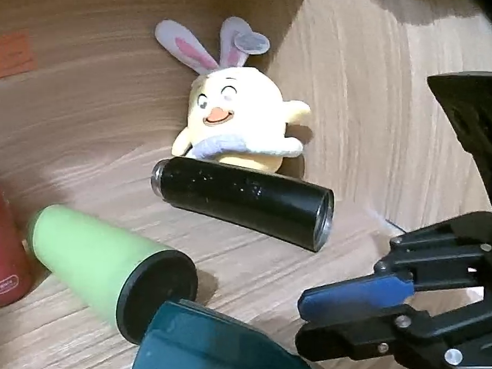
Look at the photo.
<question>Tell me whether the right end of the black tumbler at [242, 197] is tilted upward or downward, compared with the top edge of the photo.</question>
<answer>Down.</answer>
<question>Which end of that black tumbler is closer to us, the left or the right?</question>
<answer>Right.</answer>
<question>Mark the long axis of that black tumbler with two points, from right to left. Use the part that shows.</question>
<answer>[331, 227] and [151, 175]</answer>
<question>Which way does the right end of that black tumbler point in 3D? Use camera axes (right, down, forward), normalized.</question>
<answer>[0.86, 0.20, -0.46]</answer>
